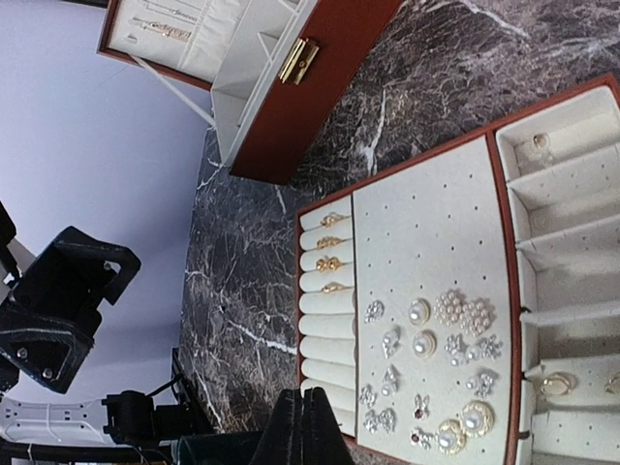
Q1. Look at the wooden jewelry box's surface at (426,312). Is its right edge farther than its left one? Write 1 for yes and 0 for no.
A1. 0

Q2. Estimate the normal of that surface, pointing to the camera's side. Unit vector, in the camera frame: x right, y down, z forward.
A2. (-0.83, -0.13, -0.54)

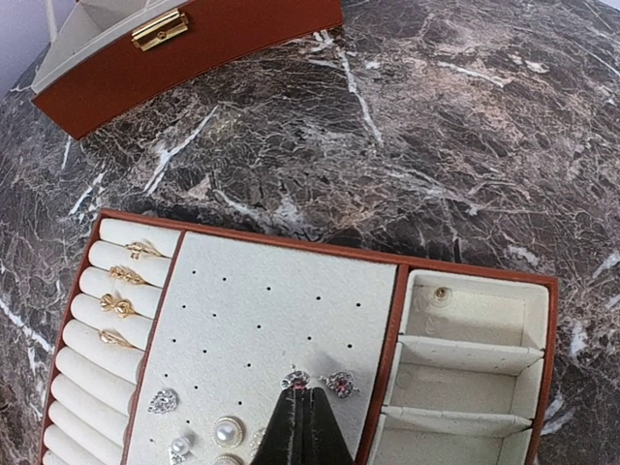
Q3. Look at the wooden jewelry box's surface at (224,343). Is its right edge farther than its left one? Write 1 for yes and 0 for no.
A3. 0

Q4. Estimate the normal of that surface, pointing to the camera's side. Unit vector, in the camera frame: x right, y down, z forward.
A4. (-0.20, -0.38, -0.90)

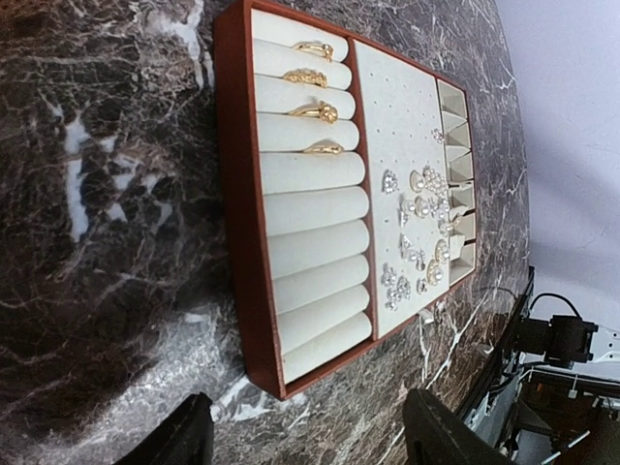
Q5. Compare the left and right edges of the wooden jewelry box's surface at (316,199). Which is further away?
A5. Right

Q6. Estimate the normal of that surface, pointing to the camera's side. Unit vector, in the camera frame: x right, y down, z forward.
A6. (0.67, 0.05, -0.74)

